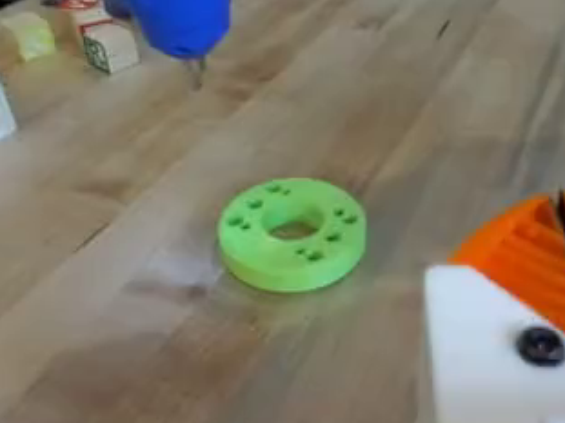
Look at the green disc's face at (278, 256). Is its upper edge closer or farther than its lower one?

farther

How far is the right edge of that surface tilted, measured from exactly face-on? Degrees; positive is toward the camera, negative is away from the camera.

6

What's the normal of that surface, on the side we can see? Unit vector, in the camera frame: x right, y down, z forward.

[-0.06, -0.76, -0.65]

